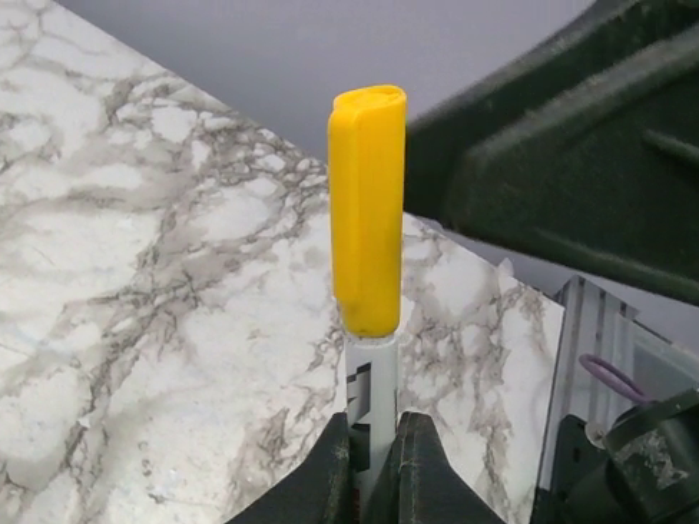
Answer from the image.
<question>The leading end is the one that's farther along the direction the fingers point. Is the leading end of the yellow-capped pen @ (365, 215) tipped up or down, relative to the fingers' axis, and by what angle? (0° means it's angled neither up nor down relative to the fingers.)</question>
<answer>Up by 66°</answer>
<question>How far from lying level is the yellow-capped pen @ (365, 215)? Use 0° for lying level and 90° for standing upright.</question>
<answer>57°</answer>
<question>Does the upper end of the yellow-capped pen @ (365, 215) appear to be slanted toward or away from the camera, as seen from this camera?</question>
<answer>Toward</answer>
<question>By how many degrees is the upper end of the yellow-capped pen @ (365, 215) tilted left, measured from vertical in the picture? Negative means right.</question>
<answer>1</answer>
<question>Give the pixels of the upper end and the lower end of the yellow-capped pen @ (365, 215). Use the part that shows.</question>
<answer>(364, 85) and (367, 335)</answer>
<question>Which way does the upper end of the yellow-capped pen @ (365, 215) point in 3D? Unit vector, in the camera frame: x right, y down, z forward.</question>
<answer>x=-0.02, y=-0.95, z=-0.31</answer>
